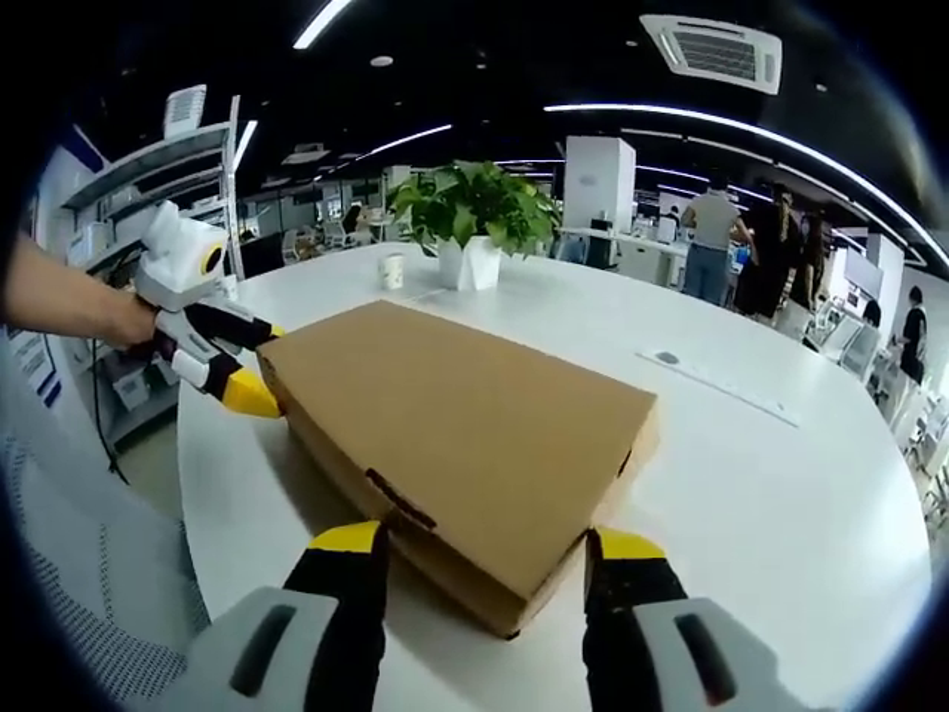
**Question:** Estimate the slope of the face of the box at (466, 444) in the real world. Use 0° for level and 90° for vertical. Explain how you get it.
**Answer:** Normal (right, down, forward): x=-0.02, y=-0.88, z=-0.47
Up: x=-0.01, y=-0.89, z=-0.46
Result: 1 degree

